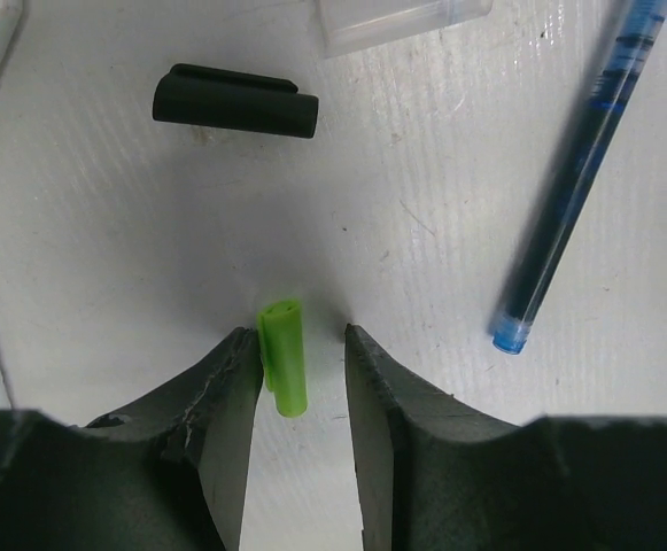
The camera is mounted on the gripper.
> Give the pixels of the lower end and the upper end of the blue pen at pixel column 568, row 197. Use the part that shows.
column 504, row 351 and column 653, row 0
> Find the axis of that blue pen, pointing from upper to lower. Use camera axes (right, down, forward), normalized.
(-0.20, 0.91, 0.37)
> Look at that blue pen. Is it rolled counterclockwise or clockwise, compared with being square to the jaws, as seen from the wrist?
Clockwise.
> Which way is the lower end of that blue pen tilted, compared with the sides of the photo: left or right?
Left.
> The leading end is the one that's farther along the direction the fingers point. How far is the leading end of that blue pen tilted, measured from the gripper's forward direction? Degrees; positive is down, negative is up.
-63
